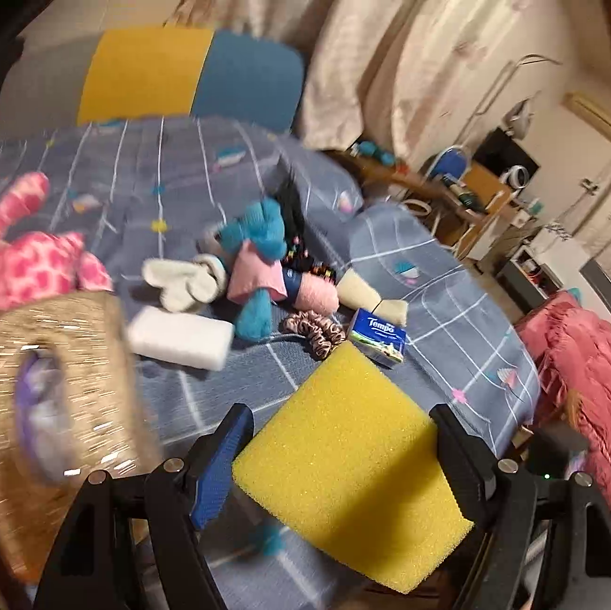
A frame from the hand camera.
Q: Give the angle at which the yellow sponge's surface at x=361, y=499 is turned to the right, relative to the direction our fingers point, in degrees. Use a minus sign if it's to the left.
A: 13
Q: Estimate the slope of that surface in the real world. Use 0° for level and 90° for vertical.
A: 24 degrees.
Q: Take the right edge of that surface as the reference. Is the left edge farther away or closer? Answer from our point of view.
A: Closer.
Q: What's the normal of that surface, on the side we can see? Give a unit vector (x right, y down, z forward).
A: [0.09, -0.44, -0.89]
